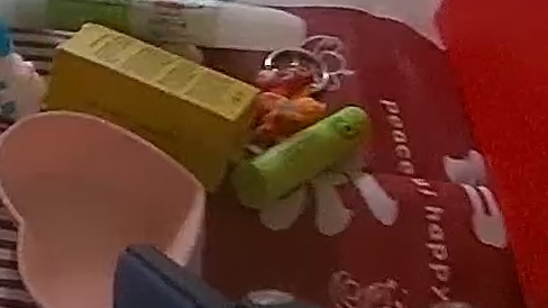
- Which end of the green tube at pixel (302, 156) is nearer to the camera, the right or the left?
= Left
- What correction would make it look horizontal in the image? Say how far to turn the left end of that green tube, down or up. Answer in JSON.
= {"turn": "up", "degrees": 31}
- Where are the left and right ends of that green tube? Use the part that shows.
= (236, 196) and (368, 116)
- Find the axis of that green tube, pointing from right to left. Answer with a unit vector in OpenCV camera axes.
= [-0.55, 0.29, -0.79]
